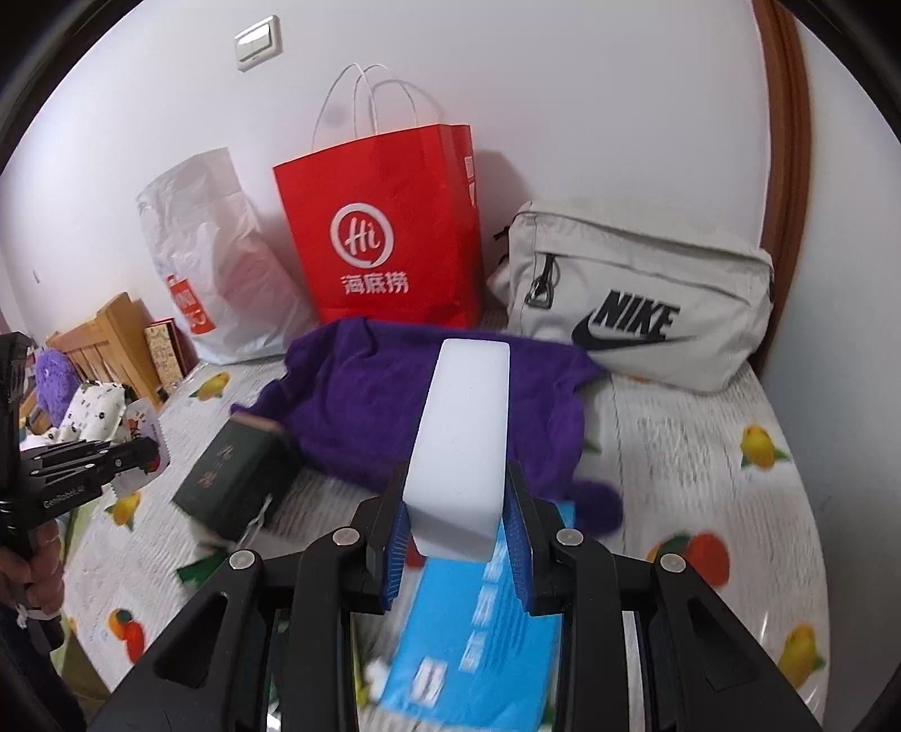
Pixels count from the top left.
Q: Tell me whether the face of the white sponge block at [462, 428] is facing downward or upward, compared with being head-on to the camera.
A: Up.
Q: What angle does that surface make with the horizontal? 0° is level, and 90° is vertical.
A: 7°.
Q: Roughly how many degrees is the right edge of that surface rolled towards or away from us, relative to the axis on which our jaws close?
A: 0°.
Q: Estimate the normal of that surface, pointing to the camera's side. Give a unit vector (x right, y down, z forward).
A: (-0.01, -0.73, -0.68)
